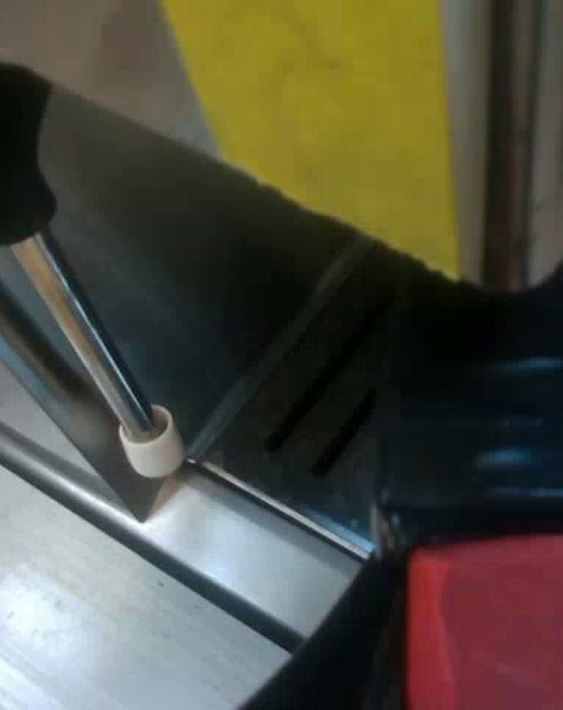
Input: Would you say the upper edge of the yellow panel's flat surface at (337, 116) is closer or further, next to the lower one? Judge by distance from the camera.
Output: closer
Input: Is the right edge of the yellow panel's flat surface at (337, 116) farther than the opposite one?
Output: no
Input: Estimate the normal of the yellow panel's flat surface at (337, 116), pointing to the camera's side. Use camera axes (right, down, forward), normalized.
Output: (-0.55, 0.74, -0.39)
